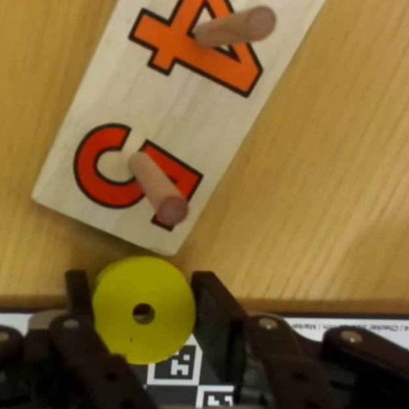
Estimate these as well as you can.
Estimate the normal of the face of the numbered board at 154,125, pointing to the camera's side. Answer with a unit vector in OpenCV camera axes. x=0.28, y=0.30, z=-0.91
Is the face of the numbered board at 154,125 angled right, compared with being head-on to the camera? yes
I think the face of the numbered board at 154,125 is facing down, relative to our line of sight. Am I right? yes
